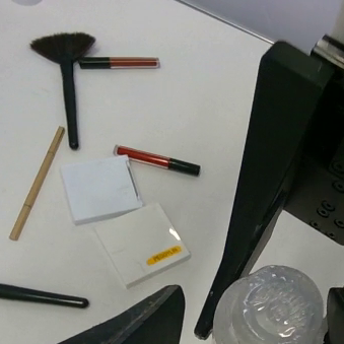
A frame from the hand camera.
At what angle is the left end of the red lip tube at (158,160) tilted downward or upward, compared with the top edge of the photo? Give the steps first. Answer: Ends: left (114,149); right (199,171)
Result: 15° upward
